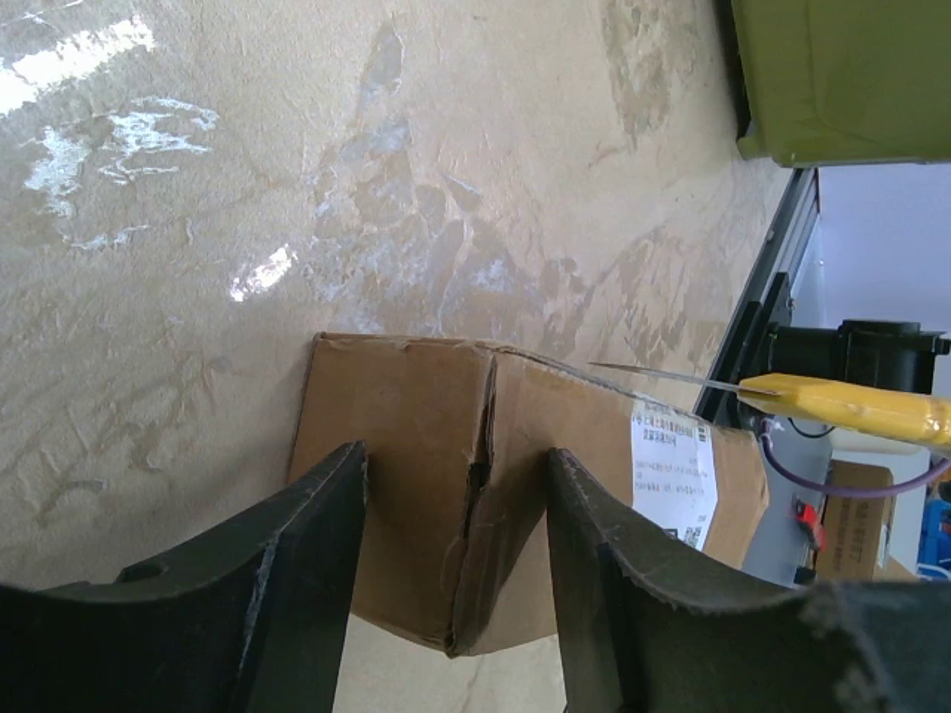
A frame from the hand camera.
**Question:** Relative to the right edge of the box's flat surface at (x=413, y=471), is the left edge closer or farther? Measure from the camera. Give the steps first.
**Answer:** Normal (right, down, forward): (-0.60, -0.18, -0.78)
Result: farther

